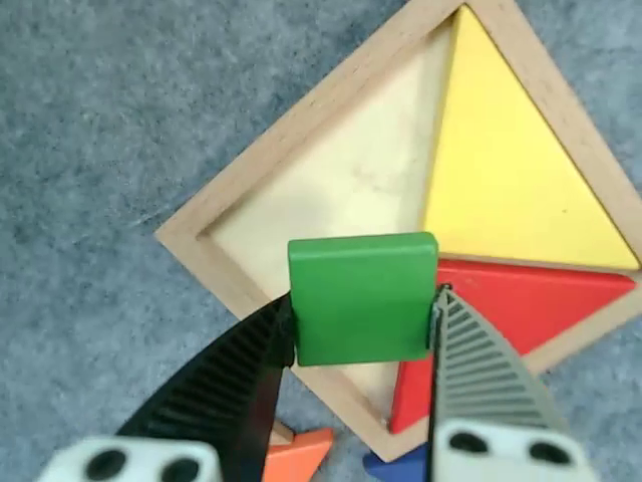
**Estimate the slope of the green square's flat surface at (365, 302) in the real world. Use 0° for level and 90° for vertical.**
6 degrees

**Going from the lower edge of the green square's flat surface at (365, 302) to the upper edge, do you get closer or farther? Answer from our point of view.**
closer

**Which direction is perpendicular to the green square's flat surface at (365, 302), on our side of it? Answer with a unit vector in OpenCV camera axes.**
(-0.04, 0.43, -0.90)

